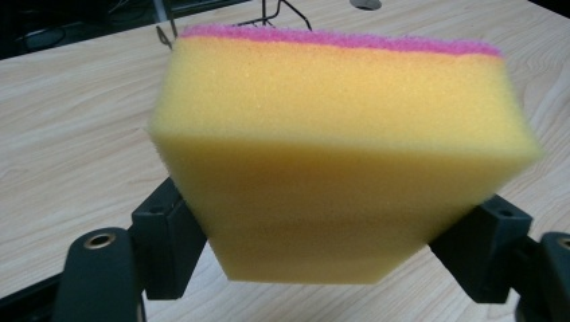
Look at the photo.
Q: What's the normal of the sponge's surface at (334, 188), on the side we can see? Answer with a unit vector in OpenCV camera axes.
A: (-0.03, 0.83, -0.56)
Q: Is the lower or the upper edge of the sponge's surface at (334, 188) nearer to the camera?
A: upper
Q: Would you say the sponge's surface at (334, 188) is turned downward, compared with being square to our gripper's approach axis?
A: yes
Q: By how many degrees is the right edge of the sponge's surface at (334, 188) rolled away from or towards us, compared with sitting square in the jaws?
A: 1° towards
